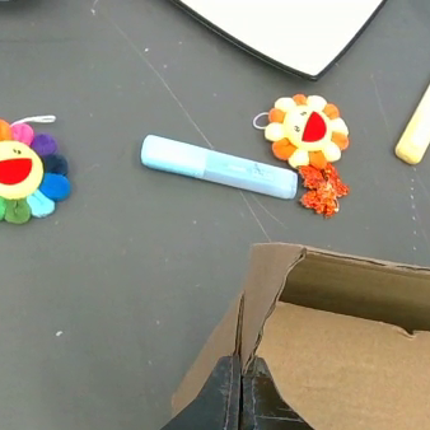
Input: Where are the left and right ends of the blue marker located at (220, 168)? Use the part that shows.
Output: (141, 149) and (297, 187)
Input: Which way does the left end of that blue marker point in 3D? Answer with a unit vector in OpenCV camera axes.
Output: x=-0.97, y=-0.21, z=-0.15
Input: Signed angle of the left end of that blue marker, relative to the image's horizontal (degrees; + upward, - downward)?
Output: 14
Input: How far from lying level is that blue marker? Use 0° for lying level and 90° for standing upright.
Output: 3 degrees
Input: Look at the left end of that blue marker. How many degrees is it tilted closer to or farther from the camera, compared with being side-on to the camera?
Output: Closer by 8 degrees
